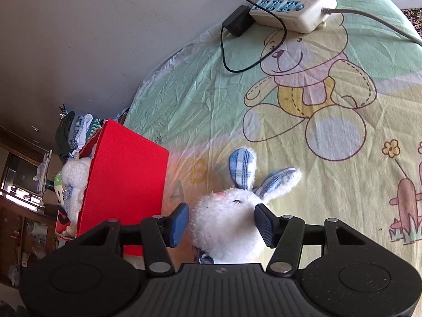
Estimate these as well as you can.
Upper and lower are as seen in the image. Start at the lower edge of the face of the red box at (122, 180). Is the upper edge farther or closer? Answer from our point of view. Farther.
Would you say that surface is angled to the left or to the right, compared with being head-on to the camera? To the right.
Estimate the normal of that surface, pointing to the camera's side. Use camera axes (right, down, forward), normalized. (0.76, -0.26, -0.60)
